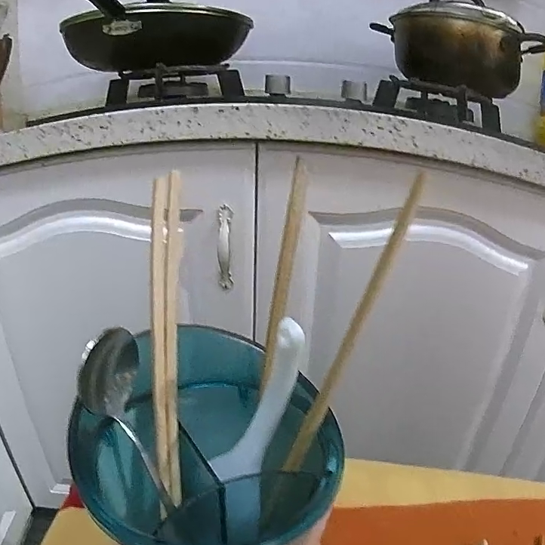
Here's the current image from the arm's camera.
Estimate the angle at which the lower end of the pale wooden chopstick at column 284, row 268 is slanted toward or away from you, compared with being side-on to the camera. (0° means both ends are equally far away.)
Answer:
Toward me by 5 degrees.
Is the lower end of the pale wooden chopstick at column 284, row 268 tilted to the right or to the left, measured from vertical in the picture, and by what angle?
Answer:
To the left by 10 degrees.
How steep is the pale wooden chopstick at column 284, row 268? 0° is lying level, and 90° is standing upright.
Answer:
64 degrees.
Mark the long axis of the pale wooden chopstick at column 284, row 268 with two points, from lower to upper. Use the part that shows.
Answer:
column 264, row 381 and column 304, row 157
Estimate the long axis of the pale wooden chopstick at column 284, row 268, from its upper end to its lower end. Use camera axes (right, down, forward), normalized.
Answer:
(-0.18, 0.98, -0.07)
